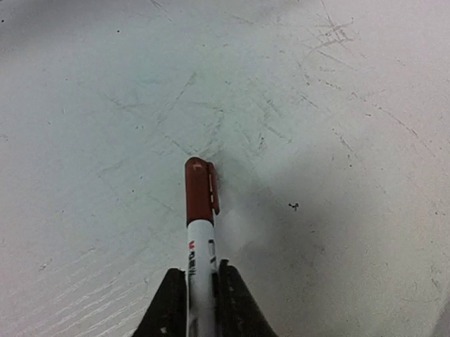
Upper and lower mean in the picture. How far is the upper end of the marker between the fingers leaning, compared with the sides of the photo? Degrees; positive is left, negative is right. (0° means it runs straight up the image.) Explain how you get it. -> Ends: upper (202, 158); lower (201, 336)
Result: 0
